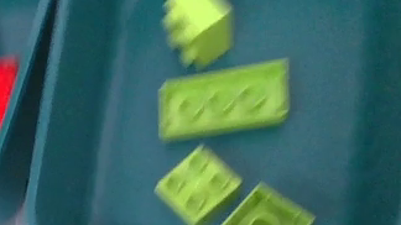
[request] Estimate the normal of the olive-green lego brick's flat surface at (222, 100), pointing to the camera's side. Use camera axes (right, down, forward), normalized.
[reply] x=-0.14, y=-0.41, z=-0.90
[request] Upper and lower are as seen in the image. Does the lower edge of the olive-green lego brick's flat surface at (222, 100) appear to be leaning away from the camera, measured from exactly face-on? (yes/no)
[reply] No
